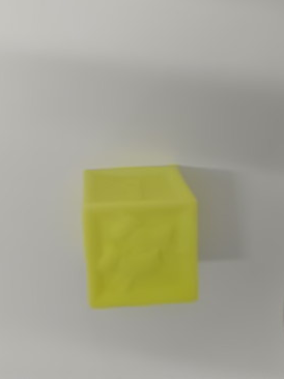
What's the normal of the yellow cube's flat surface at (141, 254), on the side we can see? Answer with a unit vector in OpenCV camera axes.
(0.13, 0.38, -0.91)
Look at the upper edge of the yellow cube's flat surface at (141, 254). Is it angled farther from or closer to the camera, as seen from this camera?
Closer.
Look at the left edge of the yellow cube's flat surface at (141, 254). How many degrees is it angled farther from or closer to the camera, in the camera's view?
Closer by 8 degrees.
